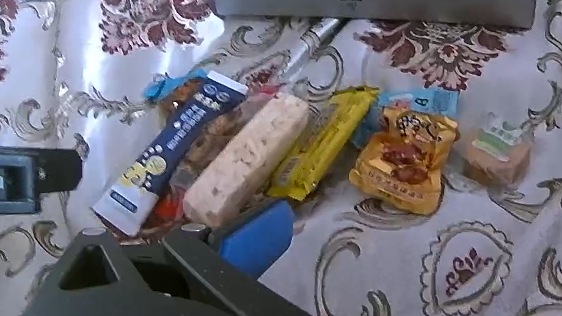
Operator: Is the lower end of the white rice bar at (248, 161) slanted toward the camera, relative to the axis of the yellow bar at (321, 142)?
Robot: yes
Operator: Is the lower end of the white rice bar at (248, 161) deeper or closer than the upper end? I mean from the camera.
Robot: closer
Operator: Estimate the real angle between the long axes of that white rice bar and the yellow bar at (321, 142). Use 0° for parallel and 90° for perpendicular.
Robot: 14 degrees
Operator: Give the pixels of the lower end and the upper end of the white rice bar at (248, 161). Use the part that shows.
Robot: (195, 225) and (303, 98)
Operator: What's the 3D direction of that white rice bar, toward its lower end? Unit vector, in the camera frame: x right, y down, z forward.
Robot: [-0.56, 0.68, -0.47]
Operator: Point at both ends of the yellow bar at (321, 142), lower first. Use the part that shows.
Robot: (276, 203) and (368, 80)
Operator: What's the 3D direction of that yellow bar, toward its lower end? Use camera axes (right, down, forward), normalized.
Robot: [-0.60, 0.76, -0.25]
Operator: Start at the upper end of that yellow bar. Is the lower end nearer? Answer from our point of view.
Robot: yes
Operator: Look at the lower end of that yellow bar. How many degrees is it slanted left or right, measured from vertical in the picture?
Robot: 37 degrees left
